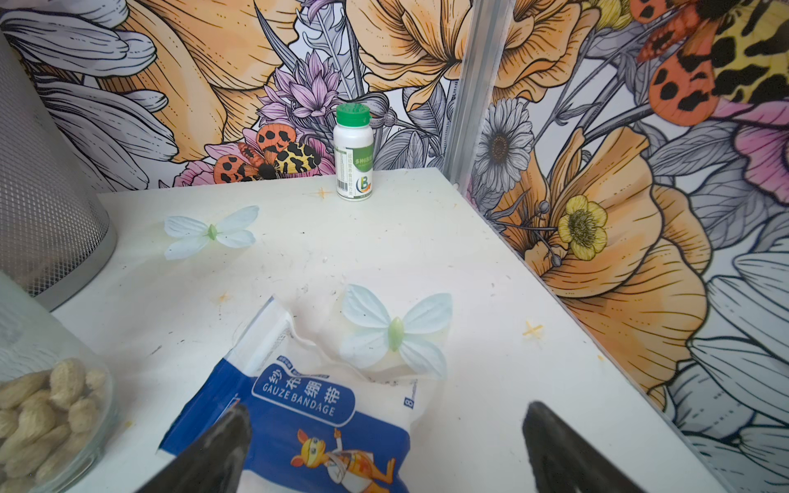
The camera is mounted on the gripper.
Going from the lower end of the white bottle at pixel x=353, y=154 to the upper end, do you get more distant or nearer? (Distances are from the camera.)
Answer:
Nearer.
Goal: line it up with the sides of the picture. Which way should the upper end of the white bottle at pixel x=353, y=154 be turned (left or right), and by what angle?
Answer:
Turn it right by 1°.
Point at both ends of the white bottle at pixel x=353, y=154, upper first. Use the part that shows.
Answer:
x=352, y=103 and x=354, y=200
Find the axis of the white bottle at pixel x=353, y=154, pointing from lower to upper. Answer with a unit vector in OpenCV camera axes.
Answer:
x=0.06, y=-0.84, z=-0.54
